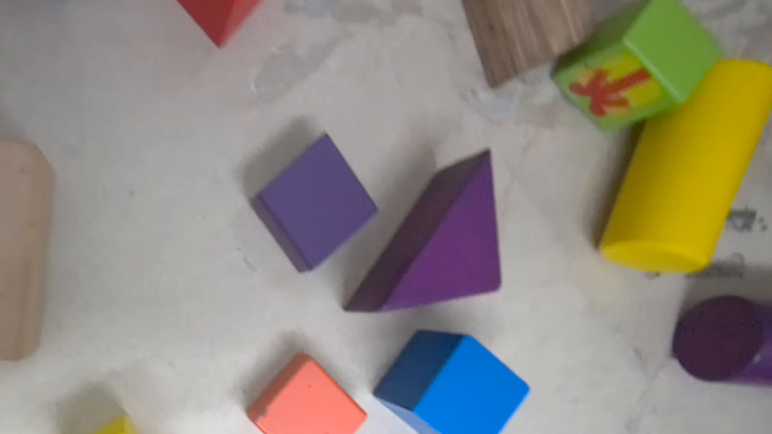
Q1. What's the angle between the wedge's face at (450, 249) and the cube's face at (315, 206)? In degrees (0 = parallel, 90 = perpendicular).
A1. 3°

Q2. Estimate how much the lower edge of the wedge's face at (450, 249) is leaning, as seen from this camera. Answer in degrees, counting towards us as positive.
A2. 4

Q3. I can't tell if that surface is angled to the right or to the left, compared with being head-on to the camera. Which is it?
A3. right

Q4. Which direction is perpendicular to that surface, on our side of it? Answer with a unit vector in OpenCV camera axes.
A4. x=0.41, y=-0.13, z=-0.90

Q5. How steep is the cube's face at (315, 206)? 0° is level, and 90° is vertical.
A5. 3°

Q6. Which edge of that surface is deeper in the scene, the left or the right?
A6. right

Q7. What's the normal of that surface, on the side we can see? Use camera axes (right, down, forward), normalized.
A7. x=0.37, y=-0.10, z=-0.92

